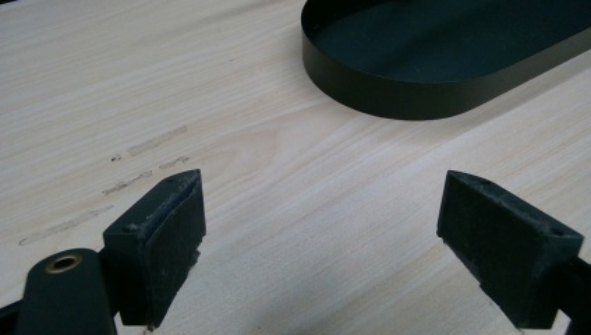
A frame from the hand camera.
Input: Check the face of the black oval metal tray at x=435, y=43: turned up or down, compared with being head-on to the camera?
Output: Up.
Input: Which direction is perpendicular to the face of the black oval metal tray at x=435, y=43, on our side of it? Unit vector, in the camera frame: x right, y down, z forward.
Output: [-0.05, -0.57, -0.82]
